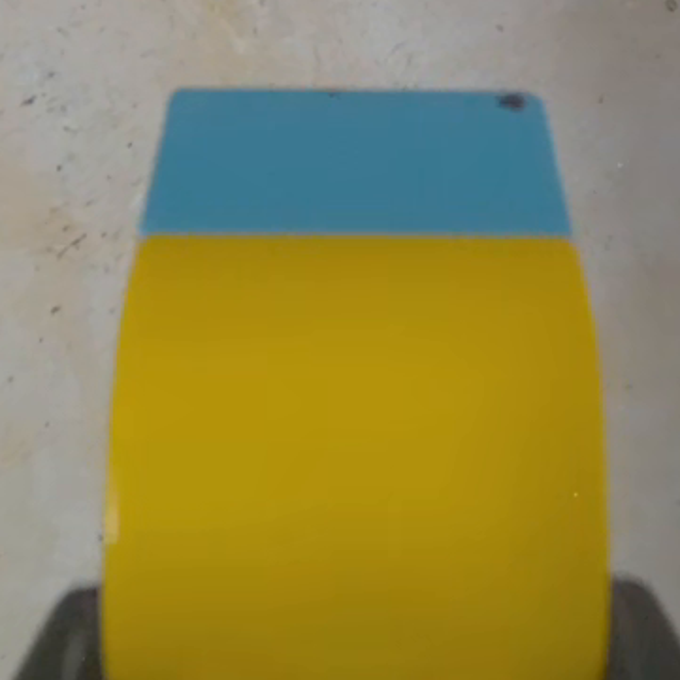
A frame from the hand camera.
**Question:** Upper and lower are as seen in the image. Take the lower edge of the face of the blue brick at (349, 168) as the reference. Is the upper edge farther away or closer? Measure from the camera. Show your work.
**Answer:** Normal (right, down, forward): x=0.02, y=-0.72, z=-0.69
Result: Farther away

